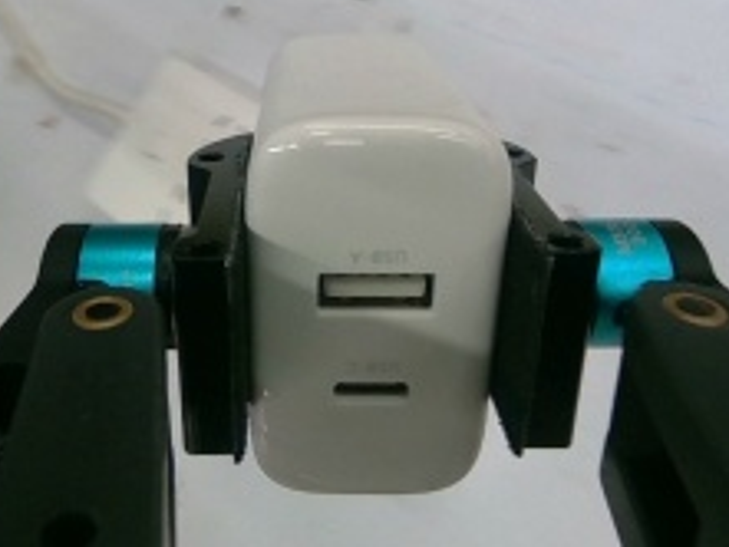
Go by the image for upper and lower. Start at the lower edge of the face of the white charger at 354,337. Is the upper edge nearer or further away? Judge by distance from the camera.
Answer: nearer
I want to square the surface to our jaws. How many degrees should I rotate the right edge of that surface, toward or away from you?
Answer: turn it 1 degree away from me
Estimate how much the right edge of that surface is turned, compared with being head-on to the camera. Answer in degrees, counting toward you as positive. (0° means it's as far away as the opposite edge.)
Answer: -5
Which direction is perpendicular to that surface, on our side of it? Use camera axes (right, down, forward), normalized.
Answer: x=0.09, y=0.46, z=-0.88
